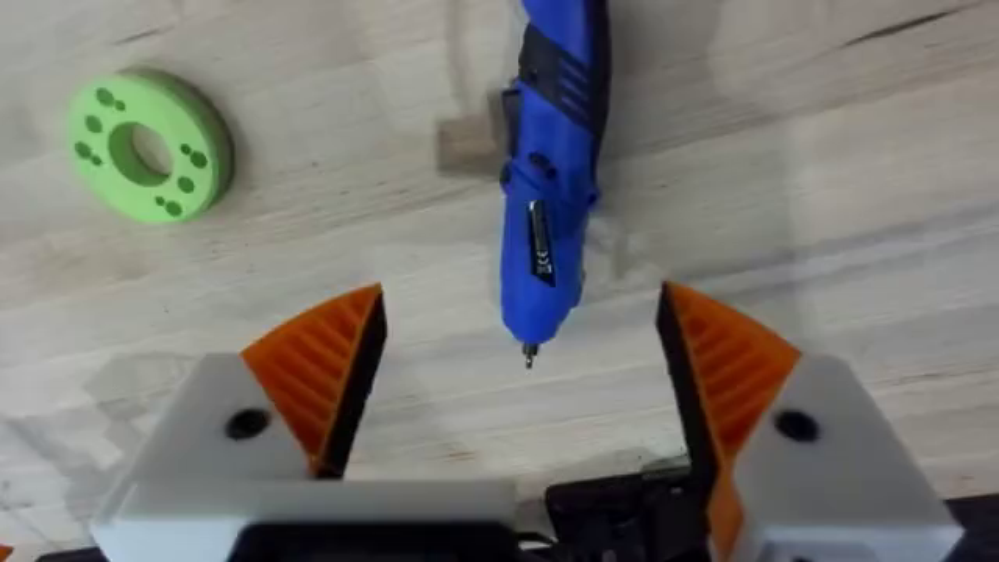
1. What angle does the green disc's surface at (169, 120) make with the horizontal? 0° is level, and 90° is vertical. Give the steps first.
Normal (right, down, forward): (-0.08, 0.46, -0.89)
Up: (-0.09, 0.46, -0.88)
Result: 0°
